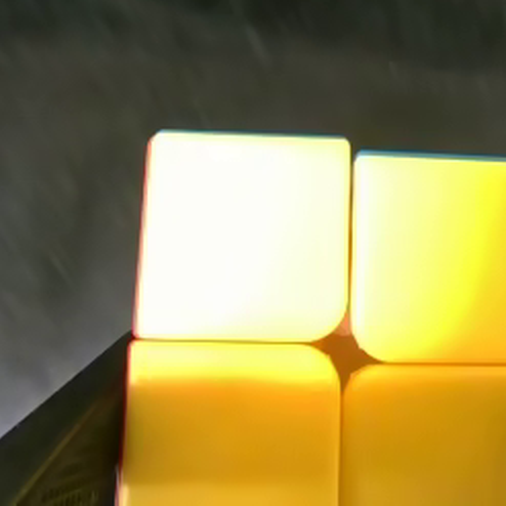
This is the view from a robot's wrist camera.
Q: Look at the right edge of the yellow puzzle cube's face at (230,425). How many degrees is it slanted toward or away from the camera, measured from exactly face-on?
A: 7° toward the camera
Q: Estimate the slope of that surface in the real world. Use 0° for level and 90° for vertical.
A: 5°
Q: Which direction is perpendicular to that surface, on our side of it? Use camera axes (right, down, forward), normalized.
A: x=-0.09, y=-0.01, z=-1.00
